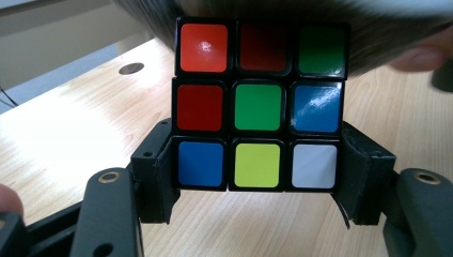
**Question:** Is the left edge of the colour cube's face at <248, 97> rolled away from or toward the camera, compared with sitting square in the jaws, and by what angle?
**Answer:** away by 1°

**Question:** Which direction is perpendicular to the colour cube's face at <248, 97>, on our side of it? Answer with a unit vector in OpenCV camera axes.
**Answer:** [-0.02, 0.14, -0.99]

